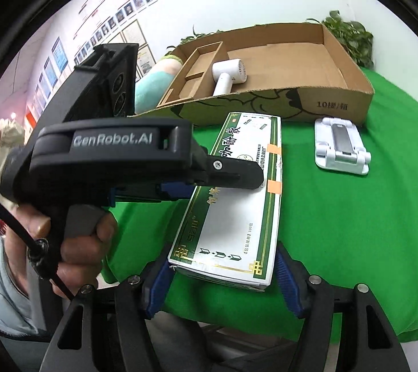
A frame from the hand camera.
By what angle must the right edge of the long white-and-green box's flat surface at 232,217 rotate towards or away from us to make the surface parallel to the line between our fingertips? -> Turn it away from us by 3 deg
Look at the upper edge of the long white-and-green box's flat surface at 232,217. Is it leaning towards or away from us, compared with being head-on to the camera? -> Away
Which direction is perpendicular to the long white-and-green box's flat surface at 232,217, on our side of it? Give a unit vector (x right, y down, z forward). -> (-0.12, -0.62, -0.77)
